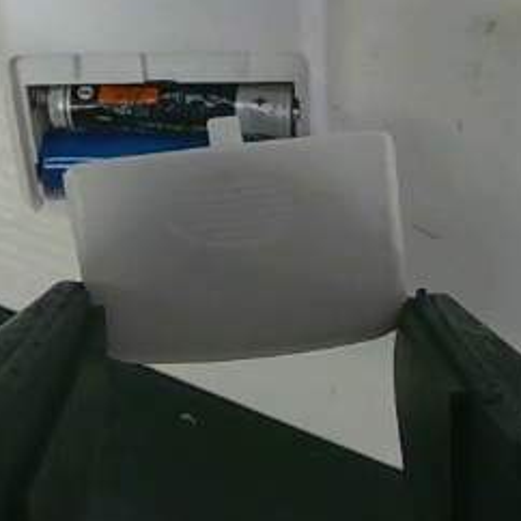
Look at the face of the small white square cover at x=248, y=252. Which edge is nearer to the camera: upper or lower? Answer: Upper.
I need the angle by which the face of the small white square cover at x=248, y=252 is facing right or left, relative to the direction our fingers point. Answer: 3° left.
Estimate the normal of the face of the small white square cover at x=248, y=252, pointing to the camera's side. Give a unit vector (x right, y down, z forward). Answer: x=-0.04, y=0.41, z=-0.91
